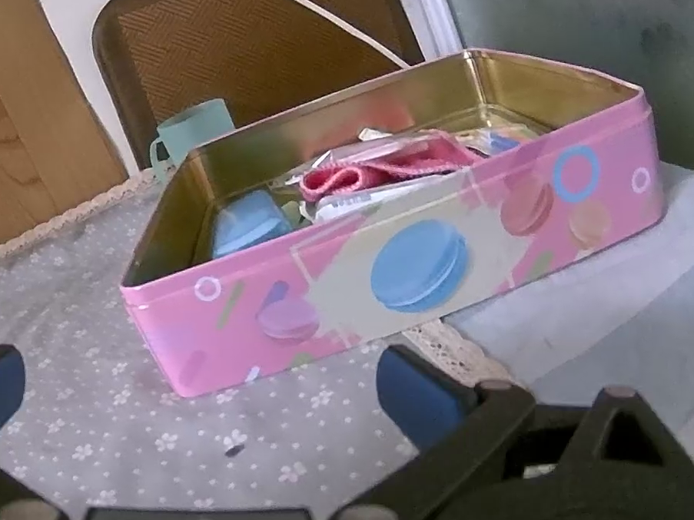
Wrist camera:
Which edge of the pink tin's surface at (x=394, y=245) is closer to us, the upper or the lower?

upper

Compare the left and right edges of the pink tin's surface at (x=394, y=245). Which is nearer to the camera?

left

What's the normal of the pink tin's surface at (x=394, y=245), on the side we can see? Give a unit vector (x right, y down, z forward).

[0.14, 0.41, -0.90]

